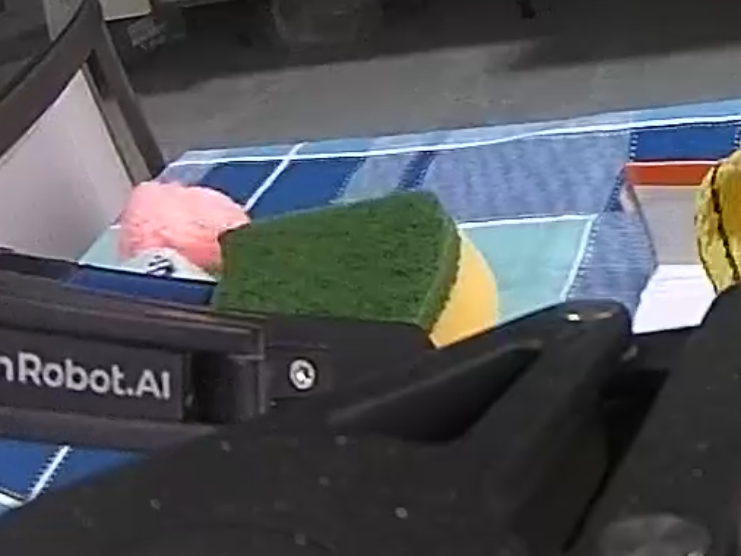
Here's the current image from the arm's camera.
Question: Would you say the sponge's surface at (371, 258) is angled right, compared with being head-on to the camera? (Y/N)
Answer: N

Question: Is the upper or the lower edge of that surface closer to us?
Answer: lower

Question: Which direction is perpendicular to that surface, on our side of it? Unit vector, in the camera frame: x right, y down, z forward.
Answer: [-0.46, -0.60, -0.66]

